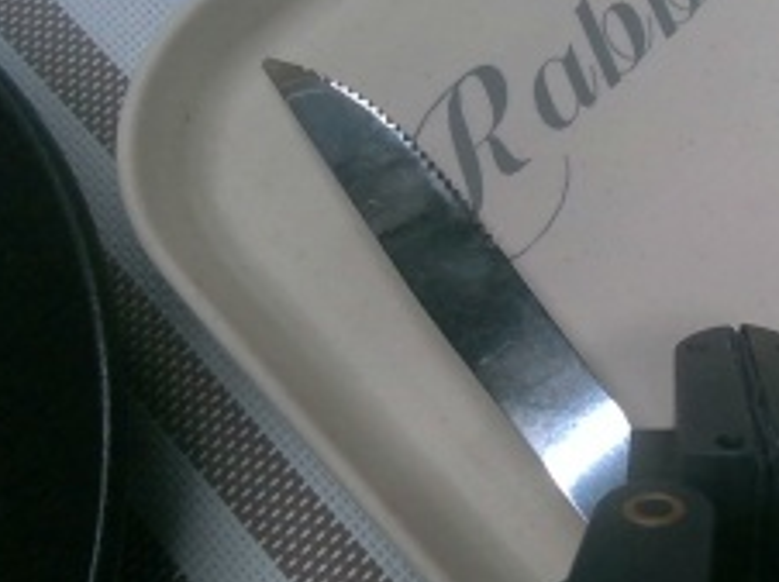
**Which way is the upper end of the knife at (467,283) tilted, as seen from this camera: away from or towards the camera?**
away from the camera

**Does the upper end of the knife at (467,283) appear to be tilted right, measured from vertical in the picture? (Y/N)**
N

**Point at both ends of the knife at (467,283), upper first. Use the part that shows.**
(290,45) and (620,489)

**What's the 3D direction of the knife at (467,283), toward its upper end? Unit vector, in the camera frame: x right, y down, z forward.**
x=-0.49, y=-0.74, z=0.47

